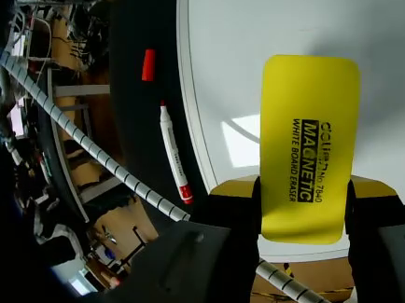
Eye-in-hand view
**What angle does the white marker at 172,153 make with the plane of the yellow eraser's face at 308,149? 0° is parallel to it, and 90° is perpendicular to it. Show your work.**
Ends: lower 189,203; upper 162,101
Axis, upper to lower (right, down, forward): (0.21, 0.95, 0.24)
Other normal: (-0.50, 0.21, -0.84)
Result: 6°

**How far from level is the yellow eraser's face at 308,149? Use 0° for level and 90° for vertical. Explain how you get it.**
Normal (right, down, forward): (-0.50, 0.21, -0.84)
Up: (-0.51, 0.32, -0.80)
Result: 7°

